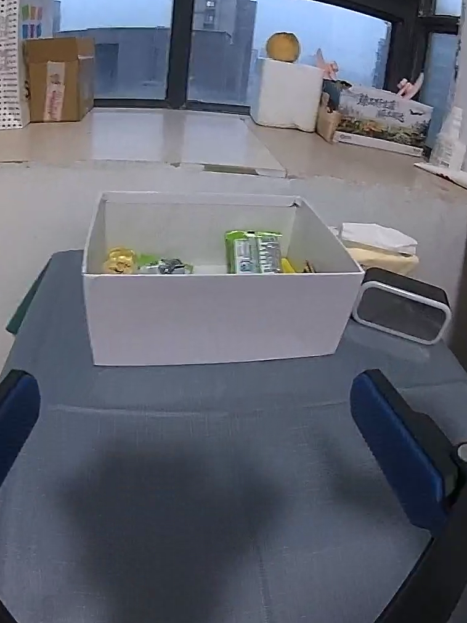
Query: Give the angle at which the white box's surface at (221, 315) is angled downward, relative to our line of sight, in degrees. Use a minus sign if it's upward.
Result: 42
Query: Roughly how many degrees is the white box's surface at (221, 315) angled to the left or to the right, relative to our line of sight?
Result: 13° to the right.
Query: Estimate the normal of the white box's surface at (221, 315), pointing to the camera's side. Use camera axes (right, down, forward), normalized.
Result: (0.20, 0.65, -0.74)
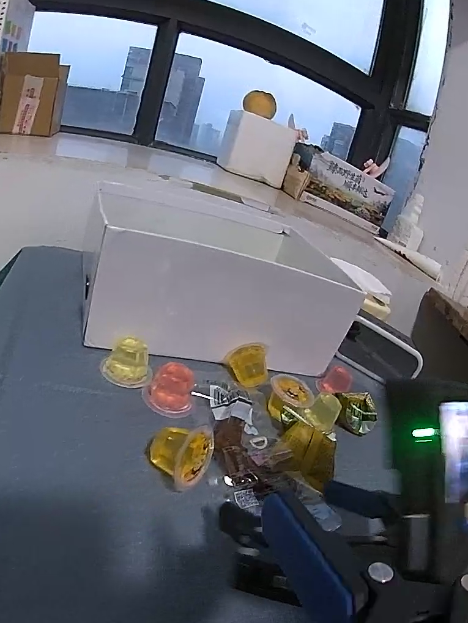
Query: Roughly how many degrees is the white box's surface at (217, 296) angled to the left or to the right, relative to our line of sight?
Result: 19° to the right.
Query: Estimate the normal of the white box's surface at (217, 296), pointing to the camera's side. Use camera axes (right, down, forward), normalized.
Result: (0.31, 0.53, -0.79)
